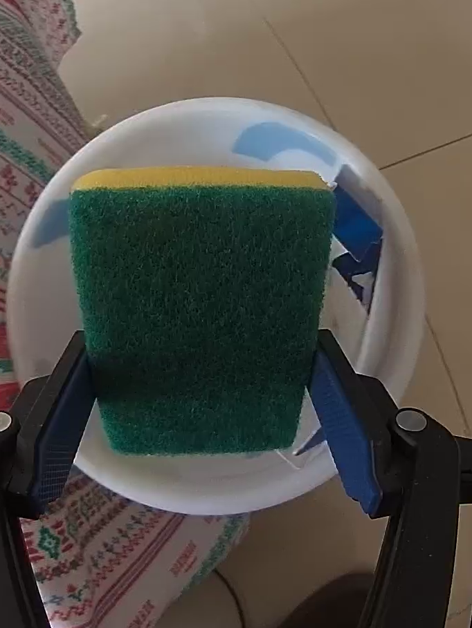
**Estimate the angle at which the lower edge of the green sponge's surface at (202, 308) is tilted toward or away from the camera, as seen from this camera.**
24° away from the camera.

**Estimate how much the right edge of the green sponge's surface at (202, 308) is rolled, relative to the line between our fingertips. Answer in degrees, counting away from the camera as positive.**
2

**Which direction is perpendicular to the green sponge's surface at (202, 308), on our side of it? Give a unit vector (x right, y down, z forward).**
(0.11, 0.42, -0.90)

